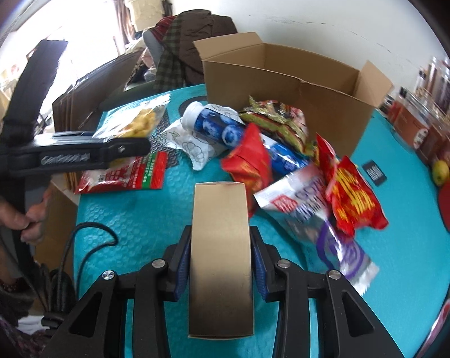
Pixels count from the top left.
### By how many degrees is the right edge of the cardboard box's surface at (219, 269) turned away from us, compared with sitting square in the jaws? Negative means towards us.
-1

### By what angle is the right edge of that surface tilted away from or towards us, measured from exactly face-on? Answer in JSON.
{"direction": "towards", "degrees": 1}

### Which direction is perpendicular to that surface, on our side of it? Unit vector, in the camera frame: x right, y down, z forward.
x=0.00, y=-0.61, z=-0.80

